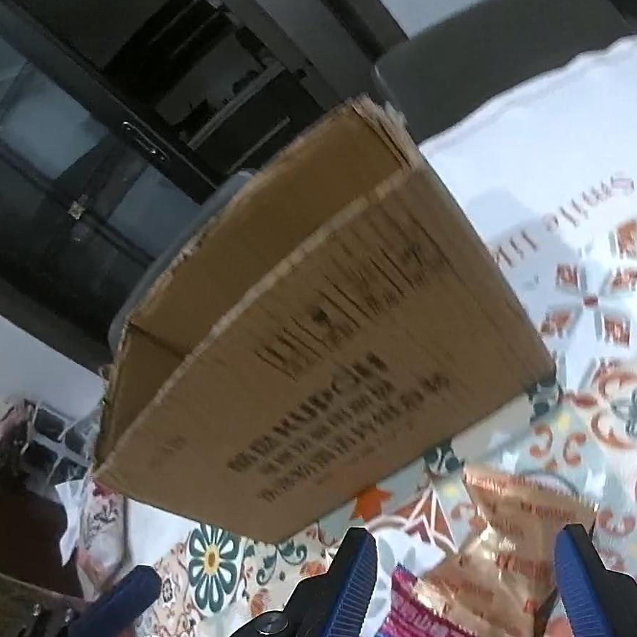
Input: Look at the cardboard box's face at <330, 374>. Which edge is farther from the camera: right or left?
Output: the right edge
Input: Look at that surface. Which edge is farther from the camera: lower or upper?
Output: the lower edge
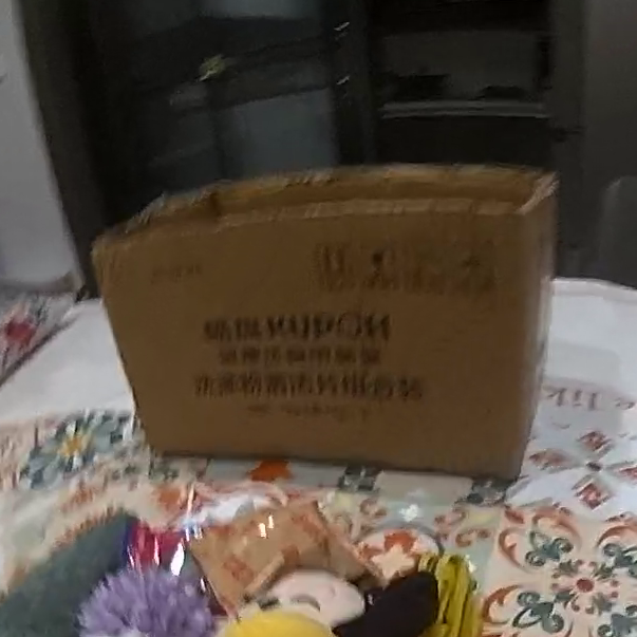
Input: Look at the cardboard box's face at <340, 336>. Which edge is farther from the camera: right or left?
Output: the left edge
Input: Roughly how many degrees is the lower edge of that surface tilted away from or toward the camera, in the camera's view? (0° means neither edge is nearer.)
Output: 26° away from the camera
